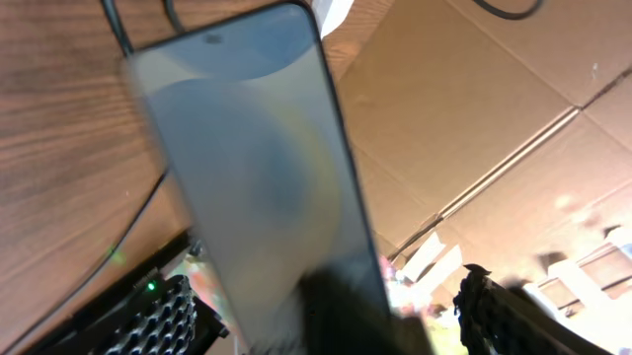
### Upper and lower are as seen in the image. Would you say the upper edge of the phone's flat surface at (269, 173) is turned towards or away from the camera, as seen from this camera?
towards

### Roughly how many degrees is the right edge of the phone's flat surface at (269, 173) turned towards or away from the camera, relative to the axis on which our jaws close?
1° away

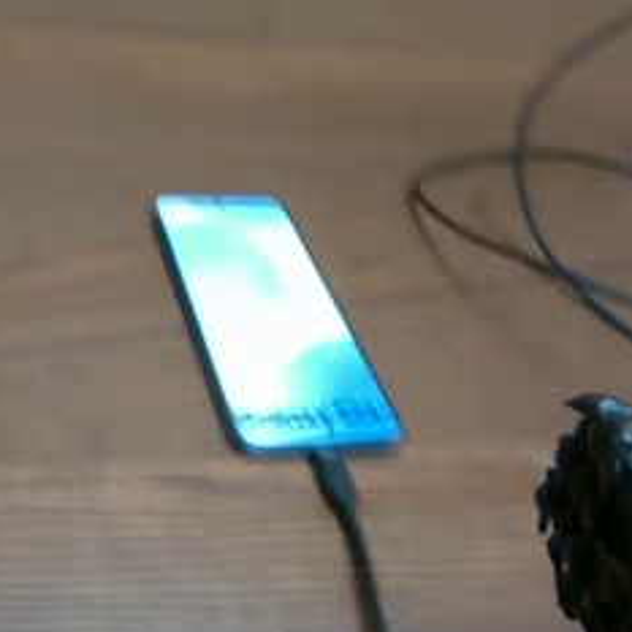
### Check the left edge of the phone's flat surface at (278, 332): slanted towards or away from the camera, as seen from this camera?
towards

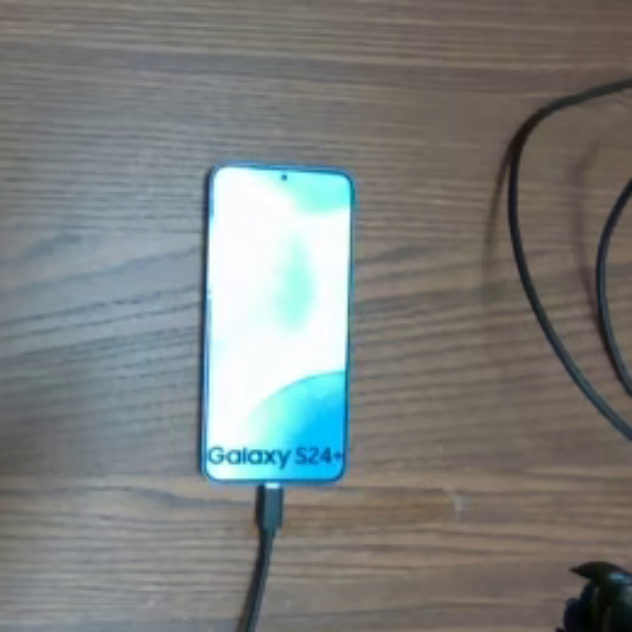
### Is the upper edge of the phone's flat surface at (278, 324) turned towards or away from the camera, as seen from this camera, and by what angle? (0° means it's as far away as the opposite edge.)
1° away

